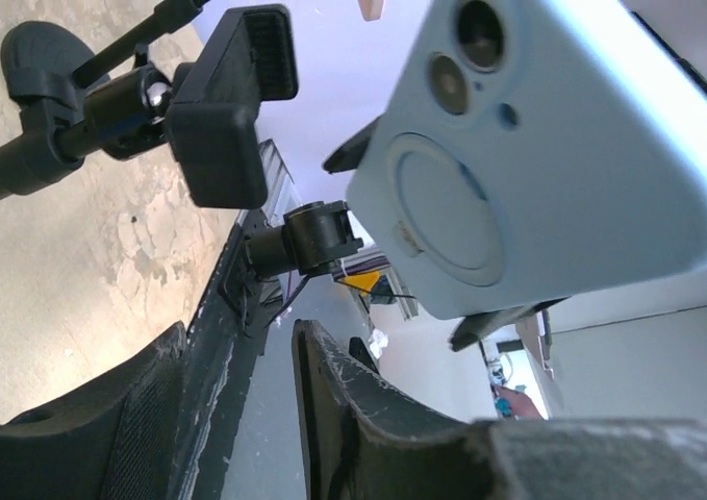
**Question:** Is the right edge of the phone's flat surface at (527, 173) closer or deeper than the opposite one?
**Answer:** closer

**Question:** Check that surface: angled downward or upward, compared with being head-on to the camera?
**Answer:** down

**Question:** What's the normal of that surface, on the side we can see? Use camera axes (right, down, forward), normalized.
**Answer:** (-0.81, 0.51, -0.28)

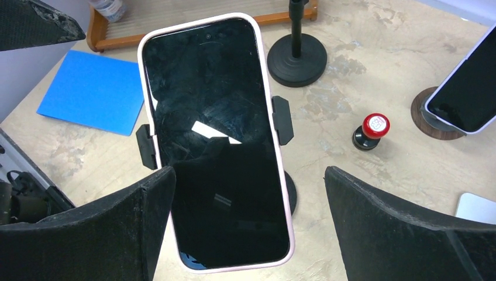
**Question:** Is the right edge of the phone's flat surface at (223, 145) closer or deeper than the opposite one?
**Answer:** closer

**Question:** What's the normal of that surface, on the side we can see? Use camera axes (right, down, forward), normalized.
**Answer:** (-0.08, 0.07, -0.99)

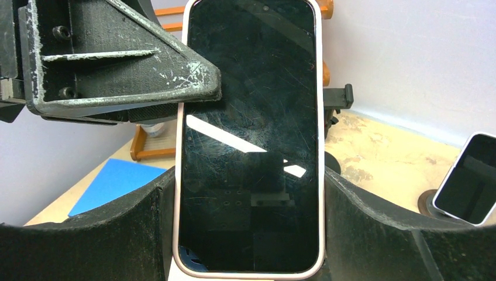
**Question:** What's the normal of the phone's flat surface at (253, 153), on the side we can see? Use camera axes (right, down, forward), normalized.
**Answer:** (-0.04, -0.14, -0.99)

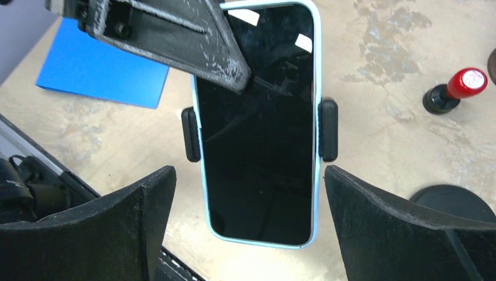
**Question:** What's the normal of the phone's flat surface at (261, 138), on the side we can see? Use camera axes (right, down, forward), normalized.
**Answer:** (-0.20, 0.24, -0.95)

